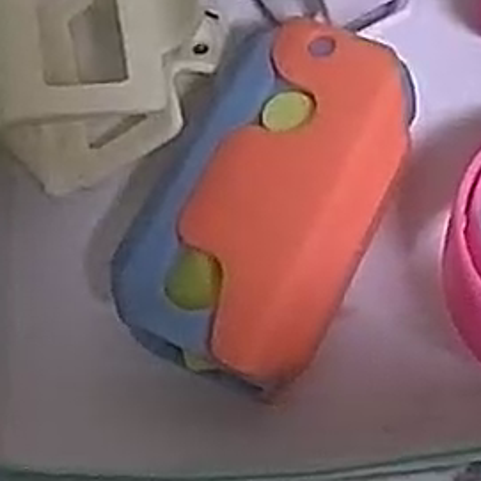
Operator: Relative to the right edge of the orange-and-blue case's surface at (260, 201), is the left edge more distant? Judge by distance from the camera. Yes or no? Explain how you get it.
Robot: Normal (right, down, forward): [-0.23, -0.40, -0.89]
Result: Yes
